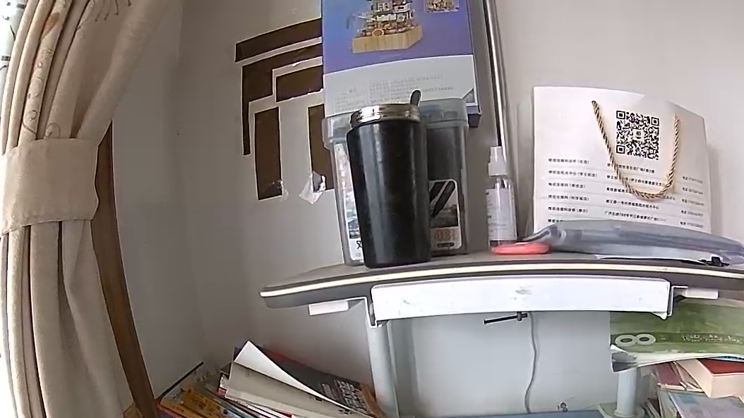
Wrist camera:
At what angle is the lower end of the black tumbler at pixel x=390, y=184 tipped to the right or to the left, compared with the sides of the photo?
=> to the right by 9°
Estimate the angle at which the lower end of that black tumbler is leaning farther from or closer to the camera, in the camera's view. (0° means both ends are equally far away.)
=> closer to the camera by 3°
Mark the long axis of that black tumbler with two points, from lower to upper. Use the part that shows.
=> x=402, y=264 and x=378, y=105
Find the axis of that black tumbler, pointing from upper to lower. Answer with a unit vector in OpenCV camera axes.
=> [0.17, 0.98, -0.01]
